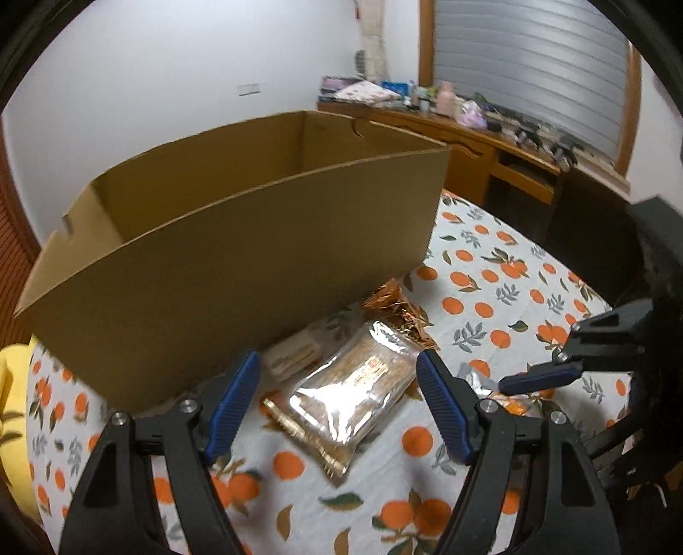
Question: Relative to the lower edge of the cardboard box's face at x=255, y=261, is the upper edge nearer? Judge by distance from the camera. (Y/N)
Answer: Y

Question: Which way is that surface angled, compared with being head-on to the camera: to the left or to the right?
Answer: to the right

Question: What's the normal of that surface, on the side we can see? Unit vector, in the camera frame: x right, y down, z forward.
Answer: [0.58, 0.60, -0.55]

